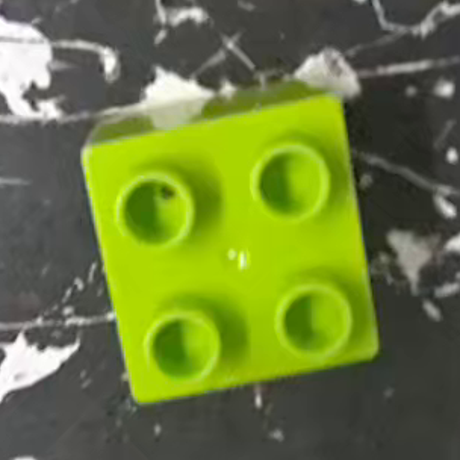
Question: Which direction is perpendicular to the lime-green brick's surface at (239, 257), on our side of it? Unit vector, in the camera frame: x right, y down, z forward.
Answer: [0.03, 0.26, -0.97]

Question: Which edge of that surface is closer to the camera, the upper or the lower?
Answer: upper

